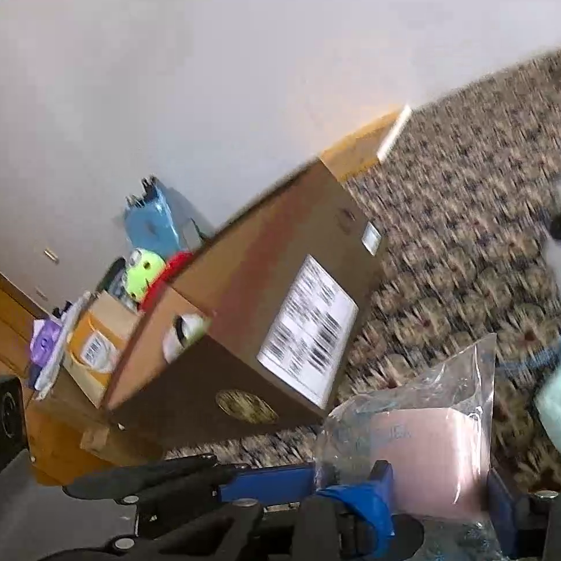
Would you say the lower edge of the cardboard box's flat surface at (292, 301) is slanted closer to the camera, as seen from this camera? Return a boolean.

true

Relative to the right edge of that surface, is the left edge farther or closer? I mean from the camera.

closer

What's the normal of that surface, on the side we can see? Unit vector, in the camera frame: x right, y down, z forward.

[0.60, -0.30, -0.74]

